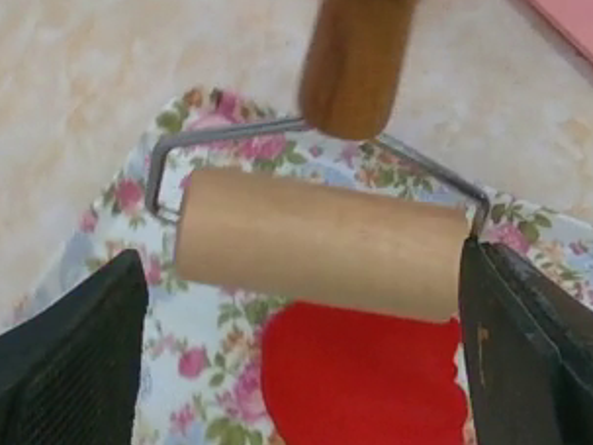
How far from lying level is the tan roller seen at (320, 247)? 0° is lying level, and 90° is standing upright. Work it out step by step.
Ends: right (463, 274); left (178, 221)
Axis, left to right (right, down, forward): x=0.98, y=0.18, z=0.05
Up: x=-0.12, y=-0.50, z=-0.86
Result: 15 deg

